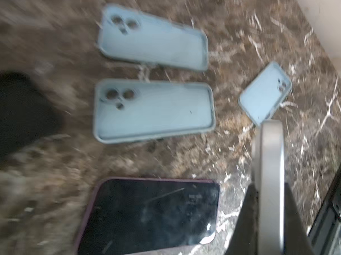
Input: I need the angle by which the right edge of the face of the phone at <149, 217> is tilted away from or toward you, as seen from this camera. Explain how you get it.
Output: Normal (right, down, forward): [0.20, -0.15, -0.97]
Result: away by 9 deg
